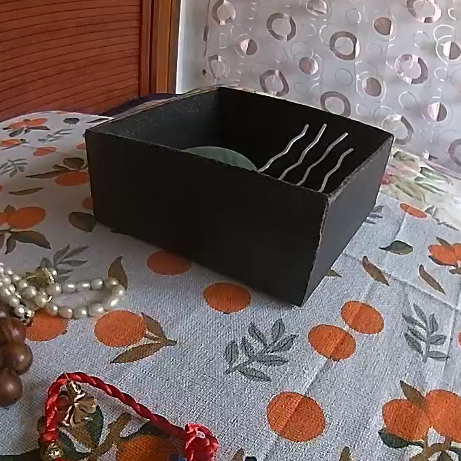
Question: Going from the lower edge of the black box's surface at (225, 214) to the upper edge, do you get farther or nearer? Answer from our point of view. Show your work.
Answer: Normal (right, down, forward): x=-0.51, y=0.43, z=-0.74
Result: Nearer.

